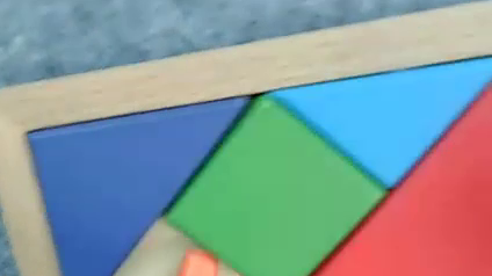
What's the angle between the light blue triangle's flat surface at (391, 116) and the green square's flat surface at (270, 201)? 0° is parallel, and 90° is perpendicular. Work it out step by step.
Normal (right, down, forward): [0.19, 0.12, -0.97]
Other normal: [0.18, 0.14, -0.97]
Result: 1°.
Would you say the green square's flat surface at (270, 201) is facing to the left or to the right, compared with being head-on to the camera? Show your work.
Normal (right, down, forward): [0.18, 0.14, -0.97]
Result: To the right.
